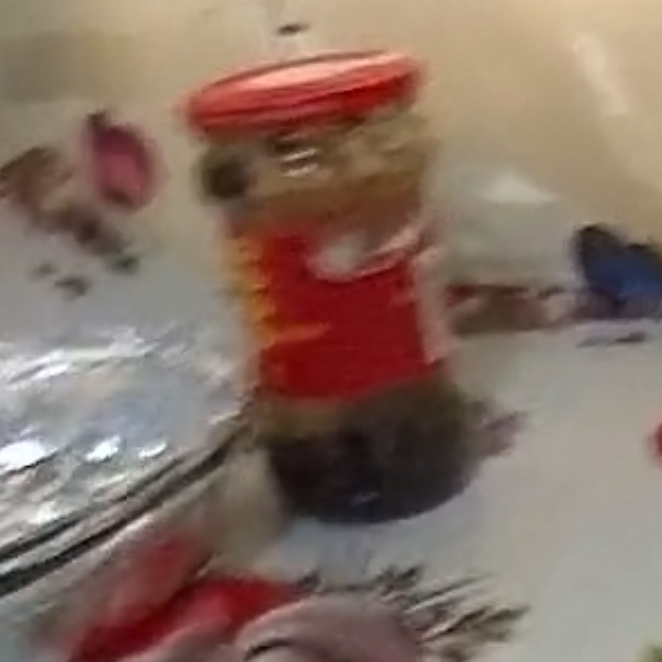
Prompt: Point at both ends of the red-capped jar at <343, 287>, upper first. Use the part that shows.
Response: <309, 56> and <378, 520>

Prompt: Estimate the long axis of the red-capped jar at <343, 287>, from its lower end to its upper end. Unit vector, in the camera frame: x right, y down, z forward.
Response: [-0.14, -0.93, -0.35]

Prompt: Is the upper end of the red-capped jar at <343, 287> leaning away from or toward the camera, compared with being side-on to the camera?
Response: toward

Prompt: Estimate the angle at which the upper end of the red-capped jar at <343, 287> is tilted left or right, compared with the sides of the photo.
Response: 8 deg left

